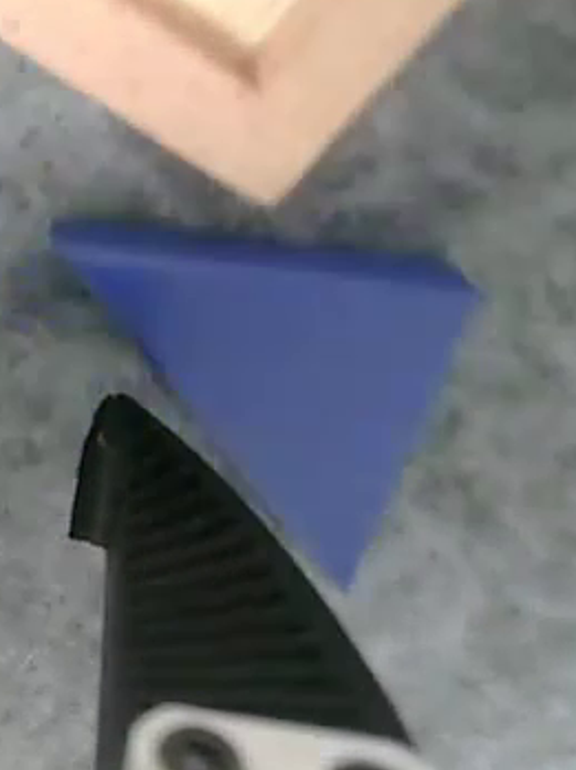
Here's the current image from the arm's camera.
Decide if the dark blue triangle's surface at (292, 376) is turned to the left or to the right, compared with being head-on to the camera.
Right
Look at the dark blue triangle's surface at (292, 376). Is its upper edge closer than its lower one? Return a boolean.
True
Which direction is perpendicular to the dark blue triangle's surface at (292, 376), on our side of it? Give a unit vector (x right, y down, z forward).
(0.27, 0.61, -0.75)
